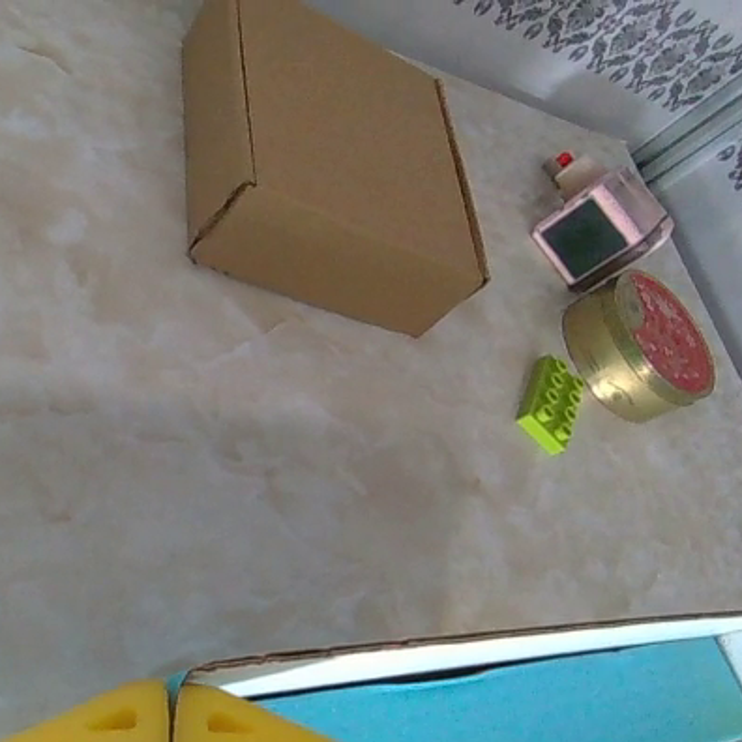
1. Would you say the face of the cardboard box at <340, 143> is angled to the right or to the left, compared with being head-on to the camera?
right
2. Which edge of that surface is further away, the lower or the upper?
upper
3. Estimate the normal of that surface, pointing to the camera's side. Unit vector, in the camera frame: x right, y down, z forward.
(0.66, -0.45, -0.61)
